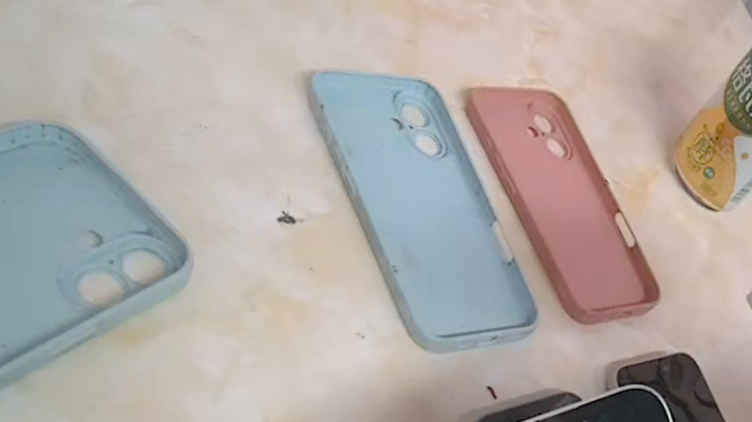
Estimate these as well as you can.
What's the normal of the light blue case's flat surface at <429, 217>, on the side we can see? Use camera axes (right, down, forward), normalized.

(0.35, -0.64, -0.69)

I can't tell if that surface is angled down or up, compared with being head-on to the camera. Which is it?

up

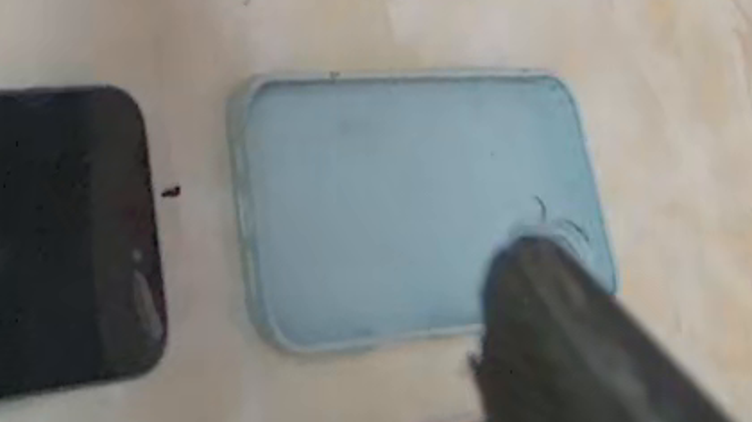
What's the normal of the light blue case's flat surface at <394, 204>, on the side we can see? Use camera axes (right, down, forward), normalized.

(0.64, -0.09, -0.77)

